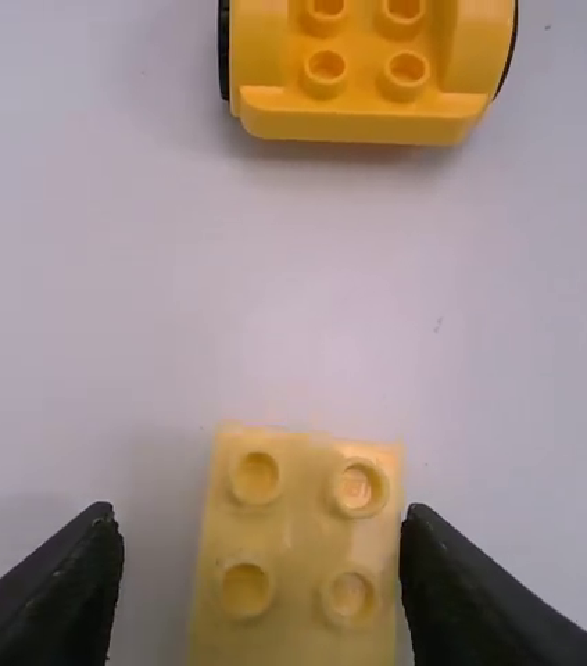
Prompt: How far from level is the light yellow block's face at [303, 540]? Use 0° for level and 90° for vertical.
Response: 1 degree.

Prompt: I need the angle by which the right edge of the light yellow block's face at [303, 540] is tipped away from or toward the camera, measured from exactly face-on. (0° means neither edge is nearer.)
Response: Away by 6 degrees.

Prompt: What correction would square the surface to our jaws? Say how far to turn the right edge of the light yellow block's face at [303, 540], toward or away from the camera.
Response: Turn it toward the camera by 1 degree.

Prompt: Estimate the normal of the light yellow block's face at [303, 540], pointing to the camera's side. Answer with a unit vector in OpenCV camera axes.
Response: [0.08, -0.30, -0.95]

